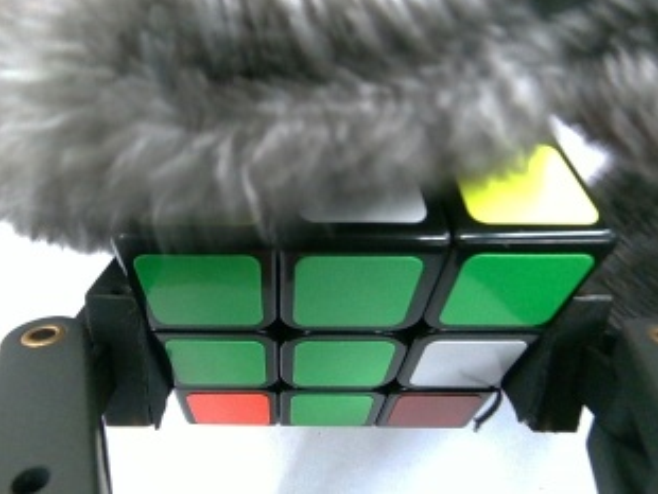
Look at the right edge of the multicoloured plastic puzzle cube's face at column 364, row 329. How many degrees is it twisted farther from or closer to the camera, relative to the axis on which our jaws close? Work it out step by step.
Normal (right, down, forward): x=0.05, y=0.71, z=-0.71
Line between the fingertips: x=0.99, y=0.00, z=0.11
Result: closer by 2°
